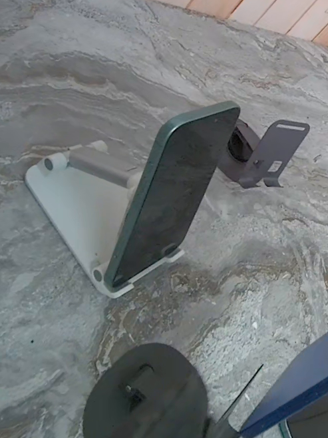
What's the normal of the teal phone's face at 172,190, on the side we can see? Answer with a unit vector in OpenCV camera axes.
(0.67, 0.63, -0.38)
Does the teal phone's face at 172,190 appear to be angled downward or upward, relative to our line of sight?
Downward.
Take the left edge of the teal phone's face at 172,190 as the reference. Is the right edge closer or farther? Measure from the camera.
Farther.
